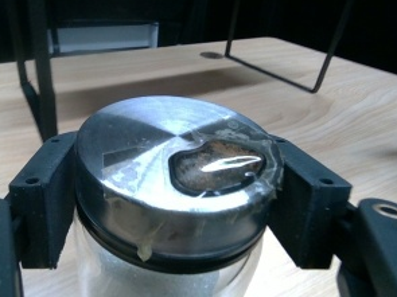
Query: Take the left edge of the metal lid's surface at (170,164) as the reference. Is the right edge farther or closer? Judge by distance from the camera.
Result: Farther
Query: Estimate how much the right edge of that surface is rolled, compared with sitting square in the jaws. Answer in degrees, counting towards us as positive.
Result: -2
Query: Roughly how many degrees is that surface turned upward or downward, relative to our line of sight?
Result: 49° upward
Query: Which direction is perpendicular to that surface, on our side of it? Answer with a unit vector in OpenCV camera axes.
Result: (0.17, -0.78, -0.60)
